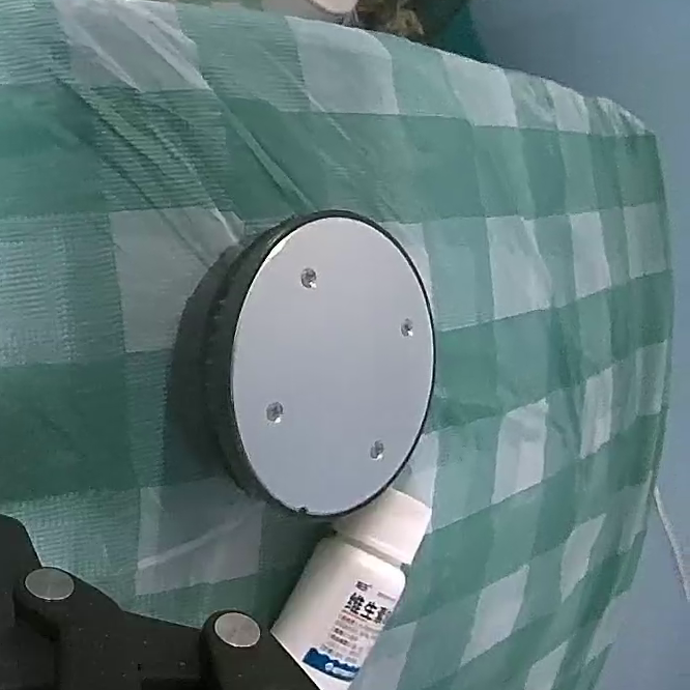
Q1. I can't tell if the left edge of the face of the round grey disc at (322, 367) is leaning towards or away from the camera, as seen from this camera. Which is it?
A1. Towards.

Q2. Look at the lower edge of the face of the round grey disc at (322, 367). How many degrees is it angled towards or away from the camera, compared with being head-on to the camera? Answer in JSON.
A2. {"direction": "away", "degrees": 4}

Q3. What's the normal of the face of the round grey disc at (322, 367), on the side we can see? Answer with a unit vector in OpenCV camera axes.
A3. (0.65, 0.02, -0.76)

